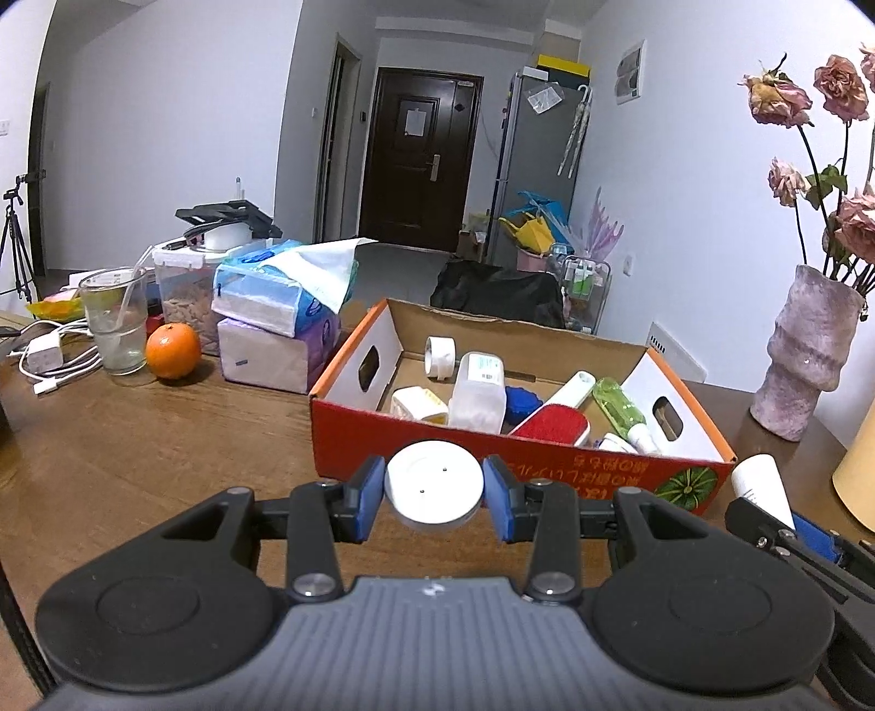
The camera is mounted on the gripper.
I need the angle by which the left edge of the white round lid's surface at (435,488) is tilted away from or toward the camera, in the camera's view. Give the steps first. Normal (right, down, forward): (0.00, -0.75, -0.67)
Result: 0 degrees
